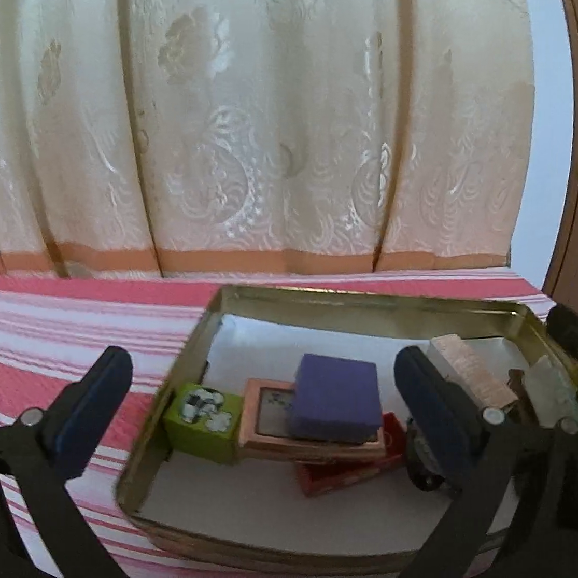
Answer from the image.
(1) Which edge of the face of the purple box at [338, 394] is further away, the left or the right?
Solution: The right edge.
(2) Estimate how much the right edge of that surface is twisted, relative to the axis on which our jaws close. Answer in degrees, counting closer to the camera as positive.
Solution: -3
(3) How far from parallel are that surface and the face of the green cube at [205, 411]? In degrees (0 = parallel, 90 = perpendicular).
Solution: 5 deg.
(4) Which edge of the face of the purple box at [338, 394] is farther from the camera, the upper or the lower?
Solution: The upper edge.
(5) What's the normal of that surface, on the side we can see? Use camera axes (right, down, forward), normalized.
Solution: [0.11, -0.81, -0.57]
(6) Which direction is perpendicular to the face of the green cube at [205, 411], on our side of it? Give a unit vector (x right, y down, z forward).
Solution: [0.06, -0.86, -0.51]
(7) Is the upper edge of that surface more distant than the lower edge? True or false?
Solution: True.
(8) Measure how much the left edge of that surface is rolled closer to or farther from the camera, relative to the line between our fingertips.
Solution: 1 deg closer to the camera.
